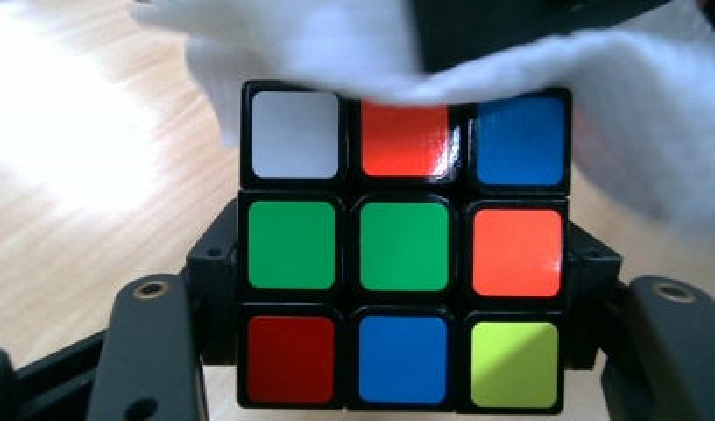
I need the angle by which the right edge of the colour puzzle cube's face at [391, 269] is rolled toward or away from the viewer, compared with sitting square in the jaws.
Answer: toward the viewer by 3 degrees
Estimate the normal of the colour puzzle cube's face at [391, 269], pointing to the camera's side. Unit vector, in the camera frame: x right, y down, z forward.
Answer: [-0.02, 0.00, -1.00]
